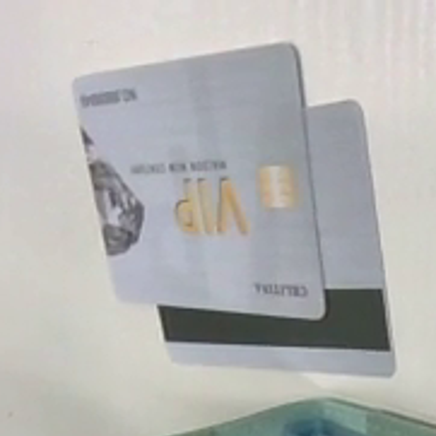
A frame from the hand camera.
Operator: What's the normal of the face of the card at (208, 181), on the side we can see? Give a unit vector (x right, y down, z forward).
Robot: (-0.80, 0.12, -0.58)
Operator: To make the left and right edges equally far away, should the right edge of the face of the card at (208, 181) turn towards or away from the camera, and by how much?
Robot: Turn it 54 degrees away from the camera
